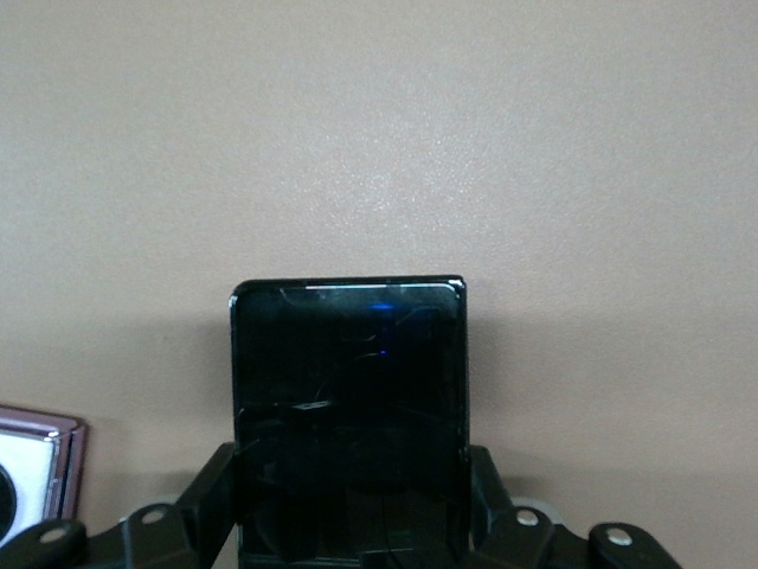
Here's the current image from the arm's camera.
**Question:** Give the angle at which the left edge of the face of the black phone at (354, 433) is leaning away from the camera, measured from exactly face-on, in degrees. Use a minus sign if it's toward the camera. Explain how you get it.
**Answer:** Normal (right, down, forward): x=-0.05, y=0.01, z=-1.00
Result: 6

